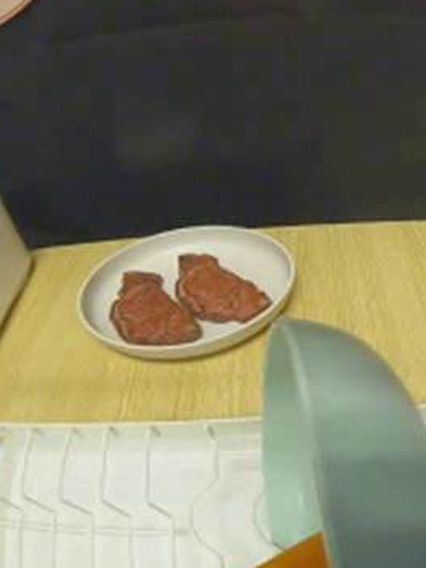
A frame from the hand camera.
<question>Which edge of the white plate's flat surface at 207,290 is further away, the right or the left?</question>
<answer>The left edge.</answer>
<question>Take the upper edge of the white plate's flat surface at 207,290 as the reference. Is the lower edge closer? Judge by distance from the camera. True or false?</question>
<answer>True.</answer>
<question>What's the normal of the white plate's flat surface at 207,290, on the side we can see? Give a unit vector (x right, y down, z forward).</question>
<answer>(-0.20, -0.77, -0.61)</answer>
